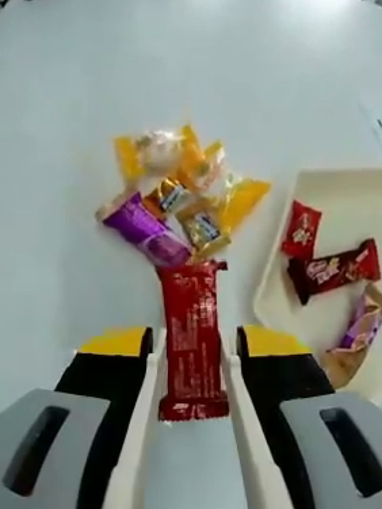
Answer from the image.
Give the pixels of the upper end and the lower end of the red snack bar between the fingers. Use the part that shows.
189,261 and 197,420
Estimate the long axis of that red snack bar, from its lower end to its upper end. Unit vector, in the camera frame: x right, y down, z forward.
x=-0.04, y=-0.89, z=0.44
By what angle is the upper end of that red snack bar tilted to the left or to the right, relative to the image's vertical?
Left by 3 degrees.
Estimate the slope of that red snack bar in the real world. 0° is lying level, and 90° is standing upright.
11 degrees.
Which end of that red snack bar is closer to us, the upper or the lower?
Lower.
